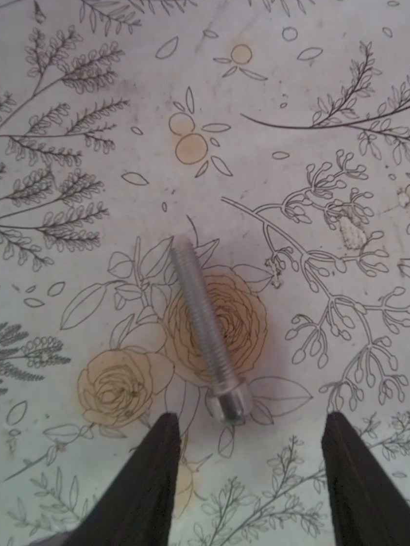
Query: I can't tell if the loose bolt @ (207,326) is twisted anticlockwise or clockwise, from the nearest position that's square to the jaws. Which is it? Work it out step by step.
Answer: Ends: upper (177,236); lower (239,425)
Axis, lower to upper (right, down, forward): (-0.33, -0.94, 0.07)
Fingers: (0.11, -0.51, 0.85)
Result: Anticlockwise.
